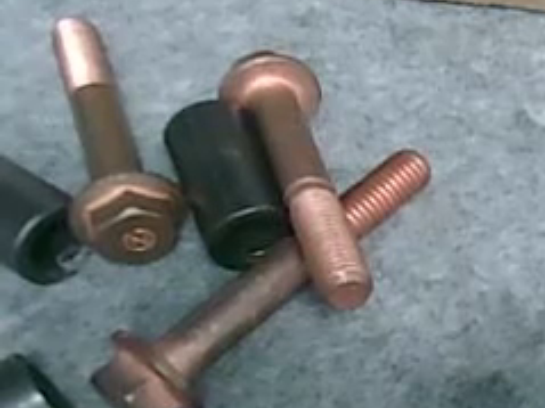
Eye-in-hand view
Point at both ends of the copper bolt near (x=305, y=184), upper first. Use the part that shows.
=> (x=260, y=53) and (x=348, y=310)
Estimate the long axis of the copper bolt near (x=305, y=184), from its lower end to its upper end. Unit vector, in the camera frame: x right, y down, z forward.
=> [-0.17, -0.62, 0.76]
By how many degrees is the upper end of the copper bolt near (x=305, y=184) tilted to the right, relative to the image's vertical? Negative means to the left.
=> -19
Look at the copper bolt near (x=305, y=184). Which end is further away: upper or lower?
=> Upper.
